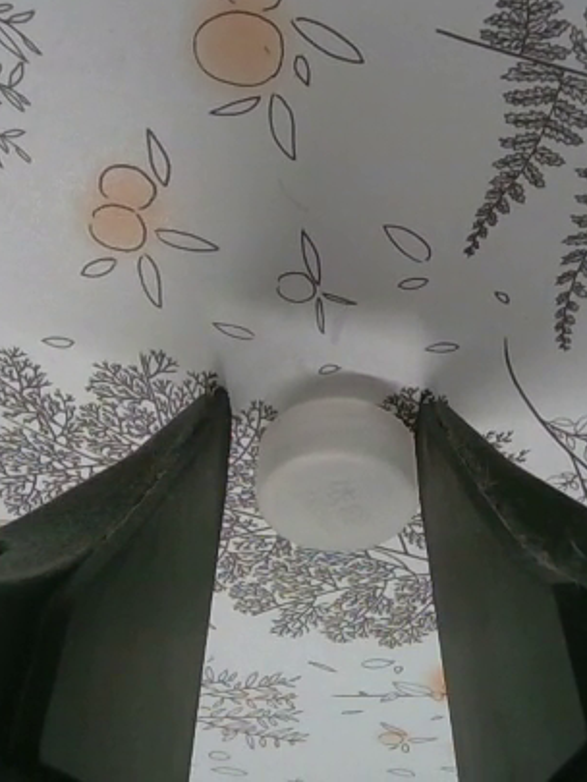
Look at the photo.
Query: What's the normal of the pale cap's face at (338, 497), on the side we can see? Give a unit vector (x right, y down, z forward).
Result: [0.02, 0.71, -0.71]
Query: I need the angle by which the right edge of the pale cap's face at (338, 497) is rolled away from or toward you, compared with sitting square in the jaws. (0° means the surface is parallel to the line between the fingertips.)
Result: 3° away
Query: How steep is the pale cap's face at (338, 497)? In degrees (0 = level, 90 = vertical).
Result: 5°
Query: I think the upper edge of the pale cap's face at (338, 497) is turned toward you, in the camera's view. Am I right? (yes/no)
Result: yes
